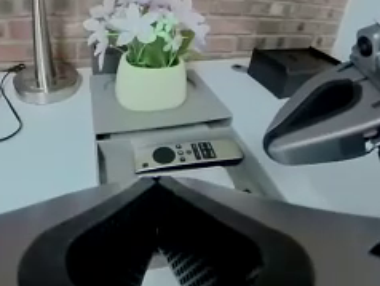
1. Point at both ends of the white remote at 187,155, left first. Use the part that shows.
134,158 and 241,150
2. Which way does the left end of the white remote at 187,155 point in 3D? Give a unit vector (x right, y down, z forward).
(-0.96, 0.07, -0.26)
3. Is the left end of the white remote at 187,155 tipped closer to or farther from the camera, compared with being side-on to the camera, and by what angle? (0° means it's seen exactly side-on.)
closer by 15°
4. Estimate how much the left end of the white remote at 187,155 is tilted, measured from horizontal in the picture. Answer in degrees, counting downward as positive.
5
